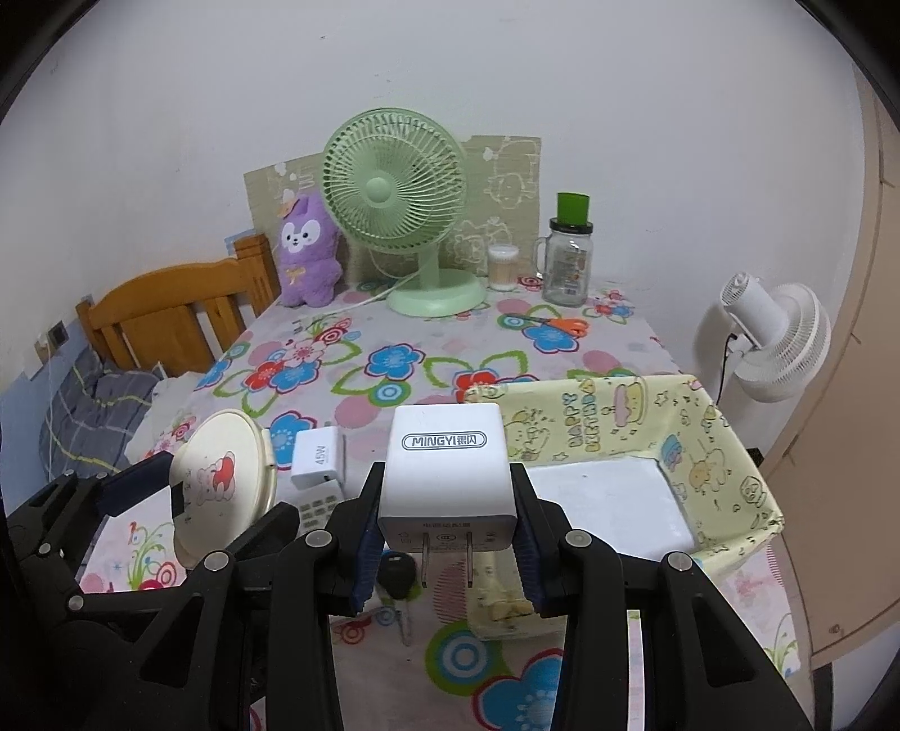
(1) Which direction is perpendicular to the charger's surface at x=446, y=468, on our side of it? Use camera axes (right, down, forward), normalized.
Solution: x=-0.06, y=-0.75, z=-0.66
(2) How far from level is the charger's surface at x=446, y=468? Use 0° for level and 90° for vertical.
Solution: 6°
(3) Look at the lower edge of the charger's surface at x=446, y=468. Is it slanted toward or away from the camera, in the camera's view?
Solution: toward
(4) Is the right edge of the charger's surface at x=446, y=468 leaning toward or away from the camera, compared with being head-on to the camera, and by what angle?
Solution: 4° toward
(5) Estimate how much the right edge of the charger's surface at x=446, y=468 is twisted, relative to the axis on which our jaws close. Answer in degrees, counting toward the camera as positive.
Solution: 4
